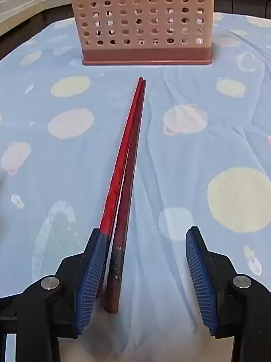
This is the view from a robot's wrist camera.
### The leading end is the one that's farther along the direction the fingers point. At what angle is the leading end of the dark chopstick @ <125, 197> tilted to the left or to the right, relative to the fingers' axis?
right by 5 deg

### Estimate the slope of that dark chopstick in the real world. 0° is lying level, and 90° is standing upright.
1 deg

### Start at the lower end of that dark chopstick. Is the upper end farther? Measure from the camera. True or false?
true

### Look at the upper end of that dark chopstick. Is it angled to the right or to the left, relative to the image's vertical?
right

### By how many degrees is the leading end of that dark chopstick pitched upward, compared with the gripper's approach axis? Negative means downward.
35

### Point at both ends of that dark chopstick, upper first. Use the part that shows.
<144, 81> and <109, 313>

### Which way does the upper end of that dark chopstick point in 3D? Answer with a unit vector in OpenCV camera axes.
x=0.10, y=-0.78, z=0.62

